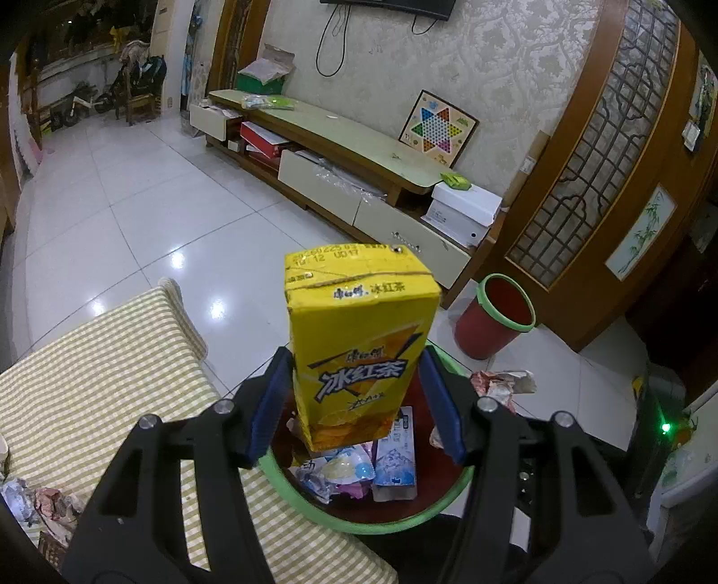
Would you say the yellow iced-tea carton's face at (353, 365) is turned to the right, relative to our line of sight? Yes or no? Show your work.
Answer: Normal (right, down, forward): x=0.23, y=0.62, z=-0.75
Result: yes
